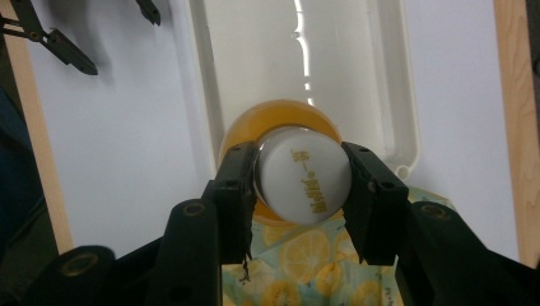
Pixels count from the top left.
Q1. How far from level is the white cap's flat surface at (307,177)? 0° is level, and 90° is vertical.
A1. 5 degrees

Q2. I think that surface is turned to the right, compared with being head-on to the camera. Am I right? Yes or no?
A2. yes

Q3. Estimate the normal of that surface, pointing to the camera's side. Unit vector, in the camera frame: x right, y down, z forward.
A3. [0.07, 0.03, -1.00]

